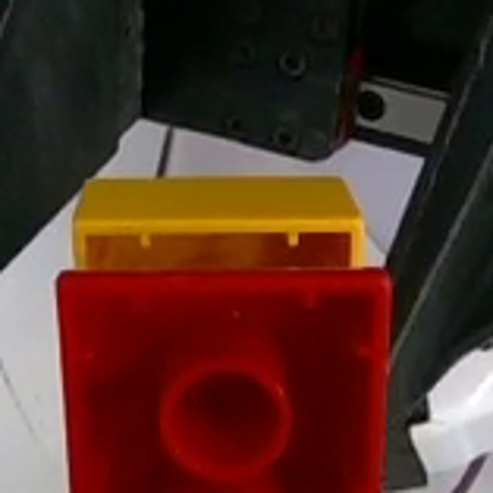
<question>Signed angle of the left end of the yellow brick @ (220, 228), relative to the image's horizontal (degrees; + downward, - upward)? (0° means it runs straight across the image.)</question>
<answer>2</answer>
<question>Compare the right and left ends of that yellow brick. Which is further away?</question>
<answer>the left end</answer>
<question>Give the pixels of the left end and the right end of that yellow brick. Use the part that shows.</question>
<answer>(72, 232) and (365, 224)</answer>
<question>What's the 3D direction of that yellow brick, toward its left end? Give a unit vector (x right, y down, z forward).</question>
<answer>x=-0.99, y=0.03, z=0.13</answer>
